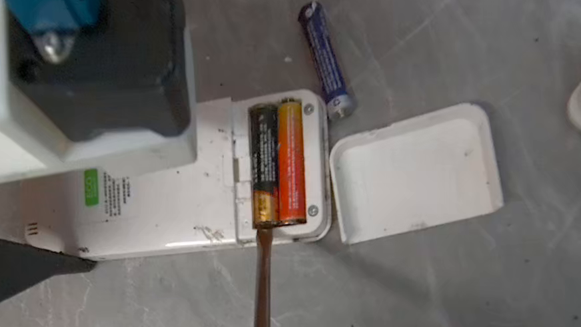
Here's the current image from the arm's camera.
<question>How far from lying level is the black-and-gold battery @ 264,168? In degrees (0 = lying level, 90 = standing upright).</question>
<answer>1°.</answer>
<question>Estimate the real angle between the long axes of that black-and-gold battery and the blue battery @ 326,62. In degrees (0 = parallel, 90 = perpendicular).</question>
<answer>16°.</answer>
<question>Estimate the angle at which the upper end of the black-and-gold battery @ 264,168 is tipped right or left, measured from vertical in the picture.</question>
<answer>Left by 2°.</answer>
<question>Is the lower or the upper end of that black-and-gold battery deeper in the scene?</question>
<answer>Upper.</answer>
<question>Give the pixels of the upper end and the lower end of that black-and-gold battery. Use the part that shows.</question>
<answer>261,104 and 266,228</answer>
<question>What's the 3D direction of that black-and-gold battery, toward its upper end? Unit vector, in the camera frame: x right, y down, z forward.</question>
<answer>(-0.05, -0.95, 0.31)</answer>
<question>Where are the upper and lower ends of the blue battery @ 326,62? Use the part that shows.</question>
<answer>306,3 and 344,117</answer>
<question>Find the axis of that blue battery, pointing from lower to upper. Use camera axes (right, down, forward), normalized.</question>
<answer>(-0.32, -0.89, 0.31)</answer>
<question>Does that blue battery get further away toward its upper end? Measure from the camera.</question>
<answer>Yes.</answer>
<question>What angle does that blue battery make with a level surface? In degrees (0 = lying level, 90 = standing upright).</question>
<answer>0°.</answer>
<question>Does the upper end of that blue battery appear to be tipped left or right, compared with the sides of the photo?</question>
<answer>Left.</answer>
